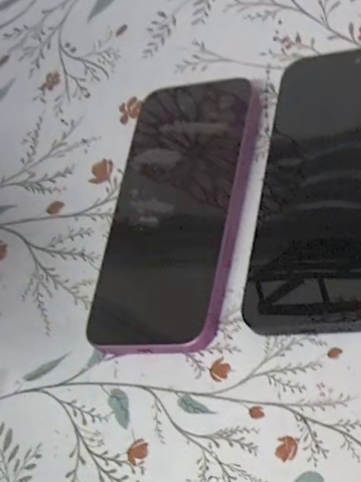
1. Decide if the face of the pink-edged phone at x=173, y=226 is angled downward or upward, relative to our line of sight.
upward
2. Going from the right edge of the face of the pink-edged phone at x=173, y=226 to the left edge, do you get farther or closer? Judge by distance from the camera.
farther
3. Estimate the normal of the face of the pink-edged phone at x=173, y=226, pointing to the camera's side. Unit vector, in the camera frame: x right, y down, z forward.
(-0.52, -0.54, -0.66)
